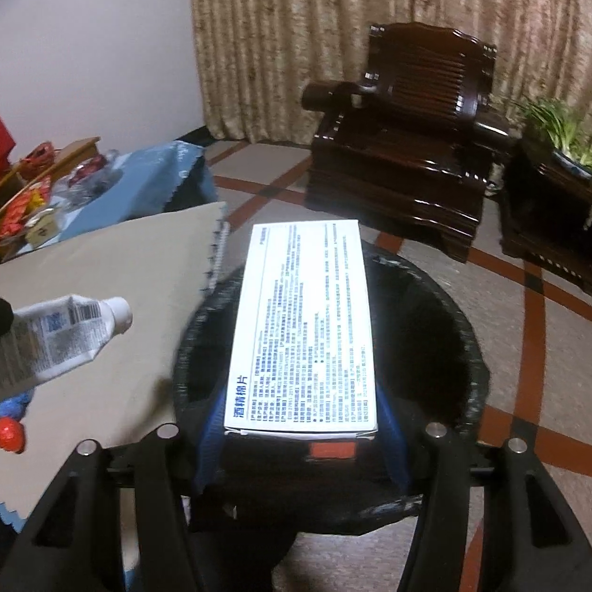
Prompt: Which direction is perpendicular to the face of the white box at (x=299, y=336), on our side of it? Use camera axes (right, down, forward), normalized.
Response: [-0.11, -0.55, -0.83]

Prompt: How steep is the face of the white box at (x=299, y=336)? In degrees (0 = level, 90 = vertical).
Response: 8°

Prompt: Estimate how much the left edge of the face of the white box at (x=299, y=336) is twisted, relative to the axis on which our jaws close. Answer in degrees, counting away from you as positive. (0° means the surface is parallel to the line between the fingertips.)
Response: 6

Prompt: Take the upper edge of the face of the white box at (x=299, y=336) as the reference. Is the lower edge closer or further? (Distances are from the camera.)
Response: closer

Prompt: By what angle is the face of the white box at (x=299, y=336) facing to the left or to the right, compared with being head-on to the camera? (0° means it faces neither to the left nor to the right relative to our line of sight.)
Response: left by 6°

